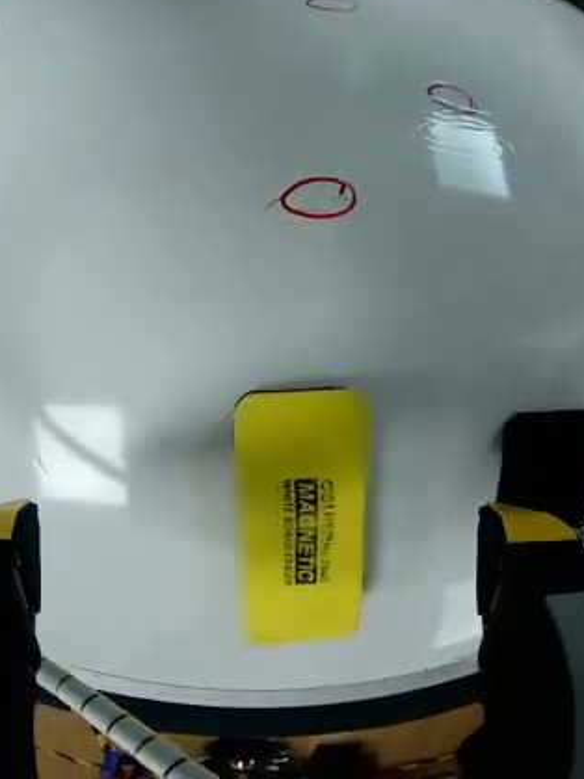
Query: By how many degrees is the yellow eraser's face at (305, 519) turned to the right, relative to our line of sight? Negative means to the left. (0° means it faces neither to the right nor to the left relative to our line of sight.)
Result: 7
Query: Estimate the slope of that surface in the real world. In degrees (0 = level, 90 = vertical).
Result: 1 degree.
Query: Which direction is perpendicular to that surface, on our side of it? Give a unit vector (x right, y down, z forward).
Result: [0.08, 0.02, -1.00]
